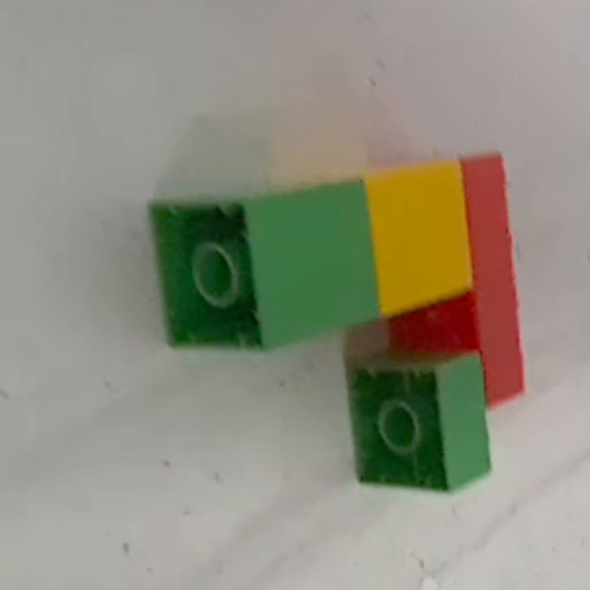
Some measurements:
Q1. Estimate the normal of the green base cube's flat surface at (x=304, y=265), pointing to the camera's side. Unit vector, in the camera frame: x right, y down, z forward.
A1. [0.73, 0.01, -0.68]

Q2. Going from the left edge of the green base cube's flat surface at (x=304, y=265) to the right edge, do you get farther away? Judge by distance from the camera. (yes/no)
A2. Yes

